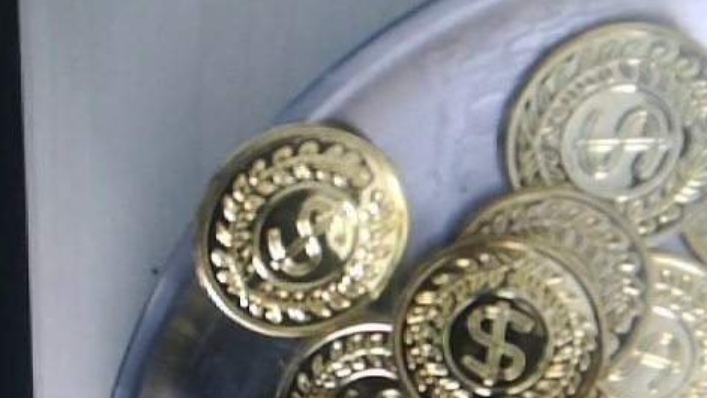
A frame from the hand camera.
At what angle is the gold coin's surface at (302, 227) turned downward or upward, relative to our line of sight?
down by 15 deg

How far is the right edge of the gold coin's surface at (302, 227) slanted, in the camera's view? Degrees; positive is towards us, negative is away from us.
-11

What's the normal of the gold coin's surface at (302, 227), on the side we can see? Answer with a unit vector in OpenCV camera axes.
[0.25, 0.23, -0.94]

